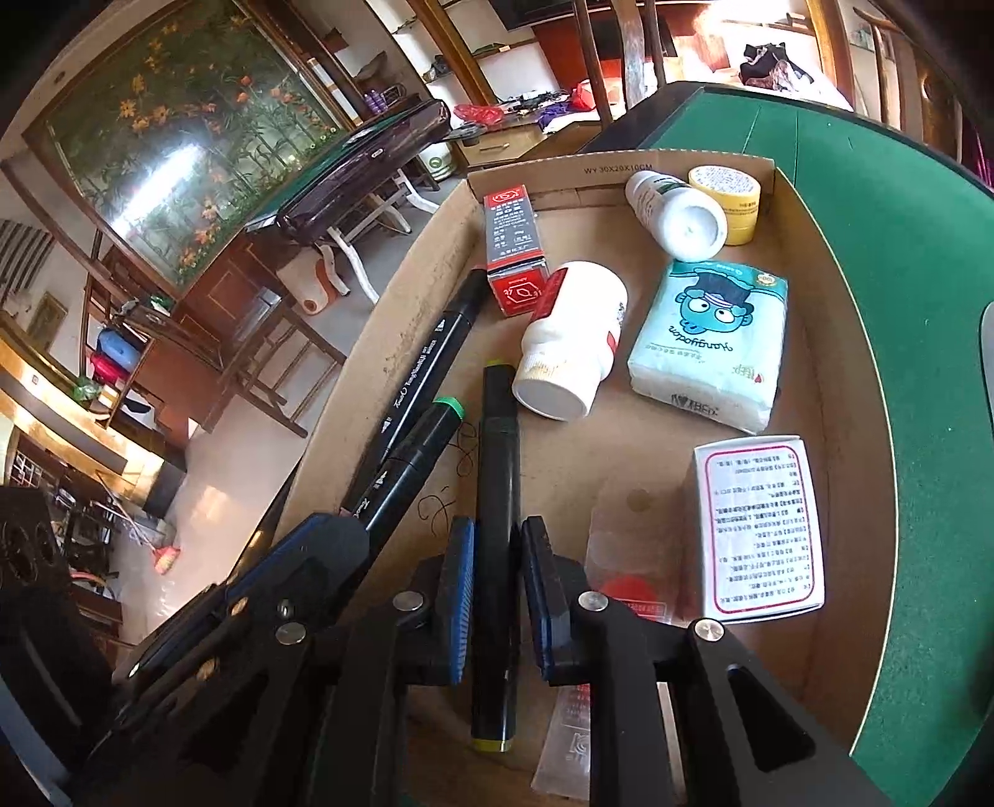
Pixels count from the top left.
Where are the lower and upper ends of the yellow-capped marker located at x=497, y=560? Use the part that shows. x=491, y=751 and x=500, y=364
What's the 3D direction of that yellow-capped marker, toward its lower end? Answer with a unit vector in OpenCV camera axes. (-0.02, 0.82, -0.57)
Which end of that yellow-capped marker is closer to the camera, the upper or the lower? the lower end
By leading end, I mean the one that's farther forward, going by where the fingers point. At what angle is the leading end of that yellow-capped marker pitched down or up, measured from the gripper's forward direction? 44° up
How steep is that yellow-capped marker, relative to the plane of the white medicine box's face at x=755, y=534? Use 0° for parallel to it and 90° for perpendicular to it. 4°
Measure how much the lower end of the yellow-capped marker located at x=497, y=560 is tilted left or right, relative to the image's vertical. 1° left
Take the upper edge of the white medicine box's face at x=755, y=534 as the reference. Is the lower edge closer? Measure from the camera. yes
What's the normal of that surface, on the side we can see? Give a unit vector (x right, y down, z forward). (-0.33, -0.48, -0.81)
